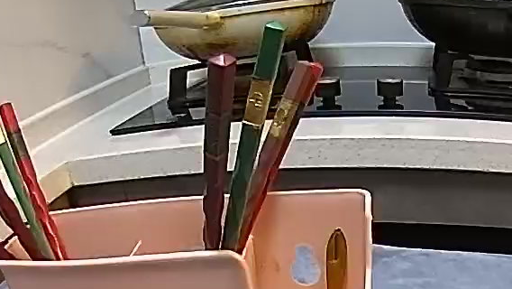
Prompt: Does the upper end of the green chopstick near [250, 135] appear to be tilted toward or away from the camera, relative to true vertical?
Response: toward the camera

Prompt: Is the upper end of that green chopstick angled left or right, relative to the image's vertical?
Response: right

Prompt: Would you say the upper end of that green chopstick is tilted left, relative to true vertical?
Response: nope

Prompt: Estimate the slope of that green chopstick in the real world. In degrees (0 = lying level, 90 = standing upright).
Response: 65 degrees

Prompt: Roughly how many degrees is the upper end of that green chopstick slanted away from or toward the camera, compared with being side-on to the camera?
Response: 35 degrees toward the camera

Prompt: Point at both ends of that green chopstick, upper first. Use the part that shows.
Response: [277, 22] and [227, 249]

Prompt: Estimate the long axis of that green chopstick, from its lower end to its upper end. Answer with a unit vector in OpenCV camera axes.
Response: x=0.17, y=-0.81, z=-0.56

